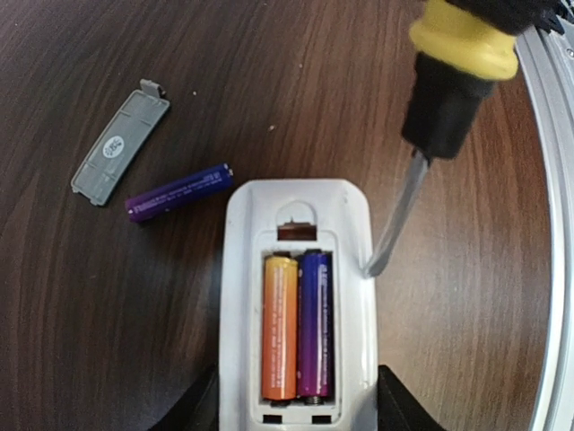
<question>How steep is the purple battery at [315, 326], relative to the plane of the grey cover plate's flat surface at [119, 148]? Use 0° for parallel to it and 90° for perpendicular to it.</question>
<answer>7°</answer>
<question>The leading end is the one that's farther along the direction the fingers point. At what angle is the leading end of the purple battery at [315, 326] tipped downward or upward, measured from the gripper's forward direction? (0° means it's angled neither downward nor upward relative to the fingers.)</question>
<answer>up by 44°</answer>
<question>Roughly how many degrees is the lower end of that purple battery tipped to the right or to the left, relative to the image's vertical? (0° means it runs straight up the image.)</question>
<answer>0°</answer>
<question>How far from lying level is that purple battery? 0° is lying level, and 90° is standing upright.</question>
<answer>7°</answer>
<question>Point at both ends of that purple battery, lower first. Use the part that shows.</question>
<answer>[314, 402] and [314, 250]</answer>
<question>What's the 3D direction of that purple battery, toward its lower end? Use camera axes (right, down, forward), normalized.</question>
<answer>x=-0.02, y=0.92, z=-0.39</answer>
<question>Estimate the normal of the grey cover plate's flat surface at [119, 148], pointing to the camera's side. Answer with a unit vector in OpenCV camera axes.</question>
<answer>x=0.02, y=-0.27, z=-0.96</answer>
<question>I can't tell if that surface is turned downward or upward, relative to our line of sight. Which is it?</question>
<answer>up</answer>
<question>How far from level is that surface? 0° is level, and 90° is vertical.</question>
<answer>1°</answer>
